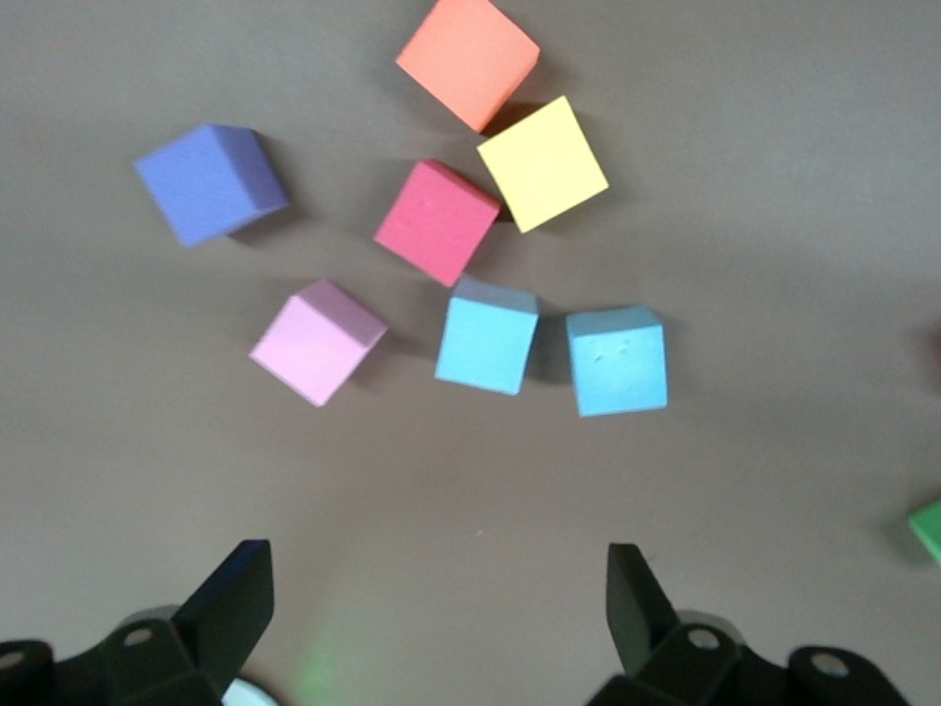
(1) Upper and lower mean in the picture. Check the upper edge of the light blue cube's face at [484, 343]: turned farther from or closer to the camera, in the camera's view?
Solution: closer
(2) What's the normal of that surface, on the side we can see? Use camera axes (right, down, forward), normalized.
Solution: [-0.06, 0.32, -0.95]
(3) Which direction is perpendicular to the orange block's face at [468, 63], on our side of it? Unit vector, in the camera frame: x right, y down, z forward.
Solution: [-0.07, 0.34, -0.94]
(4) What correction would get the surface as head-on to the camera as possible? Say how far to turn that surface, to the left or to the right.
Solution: turn it 4° right
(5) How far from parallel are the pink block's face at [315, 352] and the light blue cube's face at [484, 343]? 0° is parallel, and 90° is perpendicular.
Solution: 2°
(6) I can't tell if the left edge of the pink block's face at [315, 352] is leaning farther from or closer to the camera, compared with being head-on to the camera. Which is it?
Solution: farther
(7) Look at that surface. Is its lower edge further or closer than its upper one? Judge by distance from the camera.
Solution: further
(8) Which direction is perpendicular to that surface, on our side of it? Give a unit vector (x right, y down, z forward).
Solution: [-0.10, 0.33, -0.94]
